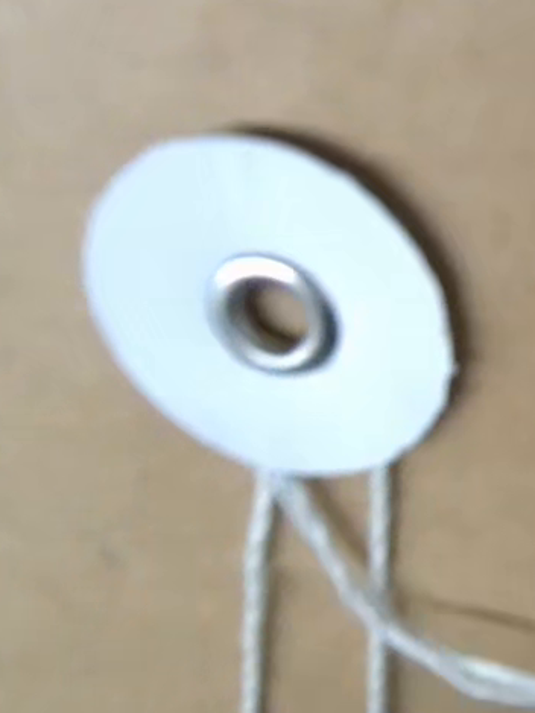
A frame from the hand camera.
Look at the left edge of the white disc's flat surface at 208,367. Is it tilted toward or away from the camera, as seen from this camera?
Away from the camera

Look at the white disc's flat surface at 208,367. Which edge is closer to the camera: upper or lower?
The upper edge

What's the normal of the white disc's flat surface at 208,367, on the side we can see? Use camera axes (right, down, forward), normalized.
x=-0.49, y=0.52, z=-0.70

